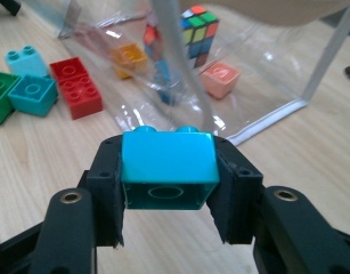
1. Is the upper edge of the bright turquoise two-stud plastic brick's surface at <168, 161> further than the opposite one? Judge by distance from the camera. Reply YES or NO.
YES
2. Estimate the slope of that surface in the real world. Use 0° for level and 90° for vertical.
8°.
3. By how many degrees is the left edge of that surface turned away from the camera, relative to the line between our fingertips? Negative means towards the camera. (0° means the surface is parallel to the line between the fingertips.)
2
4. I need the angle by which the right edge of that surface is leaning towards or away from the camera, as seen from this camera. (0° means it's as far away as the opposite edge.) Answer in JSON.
{"direction": "away", "degrees": 4}
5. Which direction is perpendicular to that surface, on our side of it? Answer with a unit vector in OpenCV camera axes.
(0.08, -0.53, -0.85)
